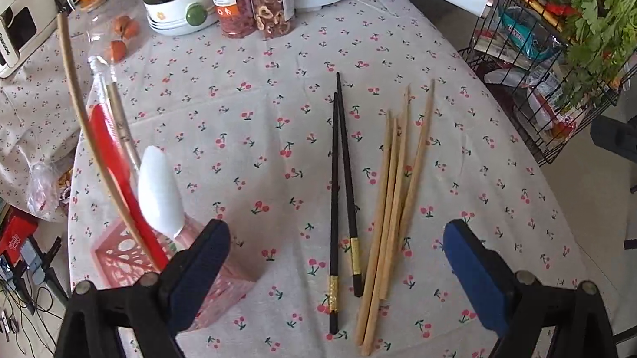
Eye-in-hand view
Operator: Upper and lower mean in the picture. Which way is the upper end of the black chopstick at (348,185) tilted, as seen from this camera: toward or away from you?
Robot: Away.
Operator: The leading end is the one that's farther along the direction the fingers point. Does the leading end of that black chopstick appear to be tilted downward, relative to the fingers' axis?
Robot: No.
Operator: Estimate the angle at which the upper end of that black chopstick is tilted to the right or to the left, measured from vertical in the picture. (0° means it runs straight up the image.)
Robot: 5 deg left.
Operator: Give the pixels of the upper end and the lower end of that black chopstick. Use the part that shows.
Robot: (337,72) and (359,297)
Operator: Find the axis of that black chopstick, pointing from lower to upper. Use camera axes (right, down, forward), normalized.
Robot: (-0.04, -0.91, 0.41)
